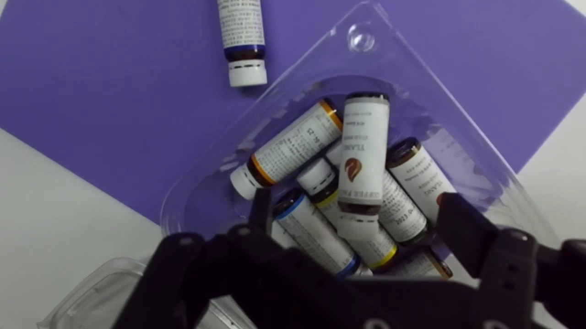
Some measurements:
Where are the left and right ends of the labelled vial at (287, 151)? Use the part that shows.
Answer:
(236, 190) and (338, 111)
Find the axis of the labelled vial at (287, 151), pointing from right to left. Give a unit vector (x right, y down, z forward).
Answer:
x=-0.78, y=0.59, z=0.20
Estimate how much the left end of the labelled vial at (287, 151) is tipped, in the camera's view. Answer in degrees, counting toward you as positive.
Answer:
-11
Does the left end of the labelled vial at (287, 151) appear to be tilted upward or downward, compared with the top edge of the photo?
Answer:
Downward
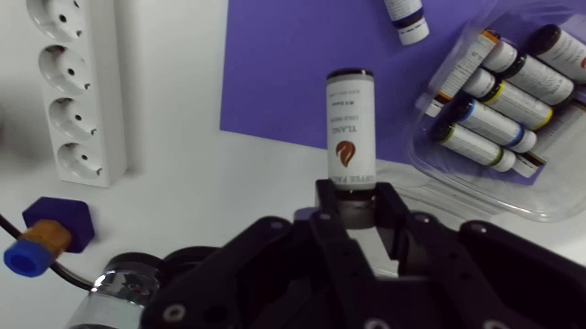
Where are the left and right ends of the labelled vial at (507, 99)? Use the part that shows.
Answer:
(470, 77) and (547, 123)
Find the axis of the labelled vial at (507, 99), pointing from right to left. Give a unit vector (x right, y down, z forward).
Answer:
x=-0.89, y=-0.43, z=-0.17
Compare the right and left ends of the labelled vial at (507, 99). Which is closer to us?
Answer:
The left end
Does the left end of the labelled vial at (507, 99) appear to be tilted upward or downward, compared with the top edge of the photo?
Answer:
Upward
